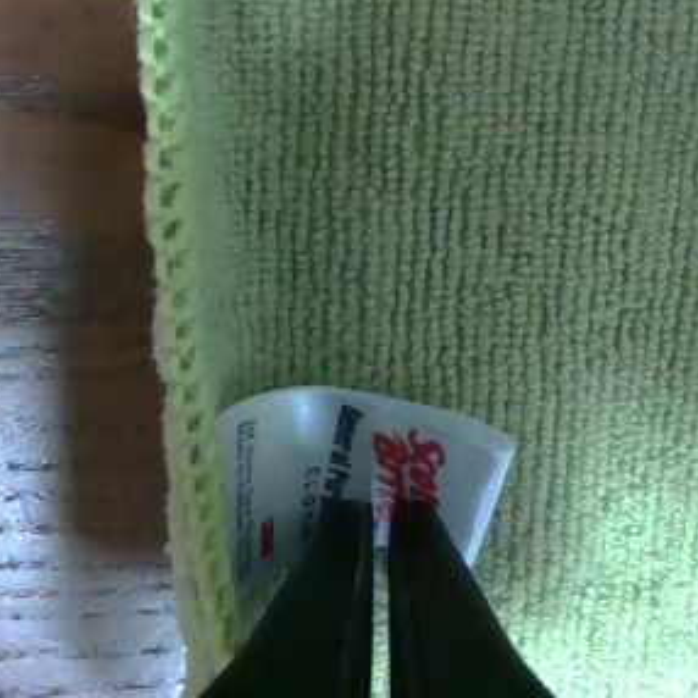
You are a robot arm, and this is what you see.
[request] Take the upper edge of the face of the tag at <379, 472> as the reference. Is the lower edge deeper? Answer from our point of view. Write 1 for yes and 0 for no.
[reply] 1
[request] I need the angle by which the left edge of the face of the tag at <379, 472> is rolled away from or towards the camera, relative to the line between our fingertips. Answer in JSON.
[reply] {"direction": "towards", "degrees": 3}
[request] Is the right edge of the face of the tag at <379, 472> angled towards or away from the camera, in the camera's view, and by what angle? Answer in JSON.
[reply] {"direction": "away", "degrees": 4}
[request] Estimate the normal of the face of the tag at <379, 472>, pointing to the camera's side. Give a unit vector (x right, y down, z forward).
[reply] (0.02, 0.27, -0.96)
